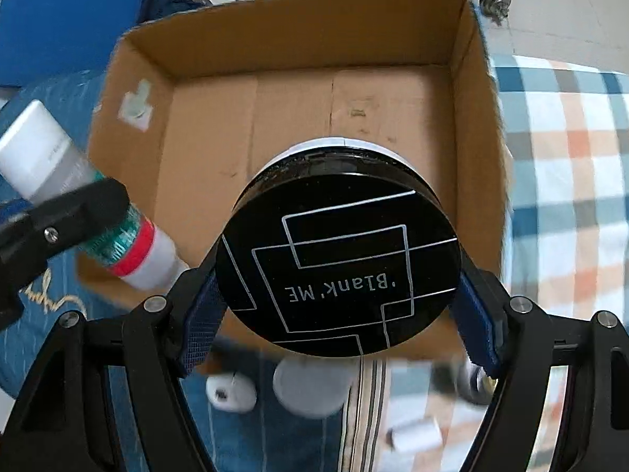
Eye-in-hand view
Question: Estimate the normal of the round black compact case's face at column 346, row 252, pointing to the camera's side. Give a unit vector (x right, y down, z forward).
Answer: (-0.07, 0.50, -0.86)

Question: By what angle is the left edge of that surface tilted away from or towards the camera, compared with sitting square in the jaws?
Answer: away by 1 degree

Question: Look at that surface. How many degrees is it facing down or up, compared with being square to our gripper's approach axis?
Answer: down by 1 degree

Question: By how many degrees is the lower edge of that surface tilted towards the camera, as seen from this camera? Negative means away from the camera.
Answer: -33

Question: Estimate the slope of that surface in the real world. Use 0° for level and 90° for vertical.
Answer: 31 degrees

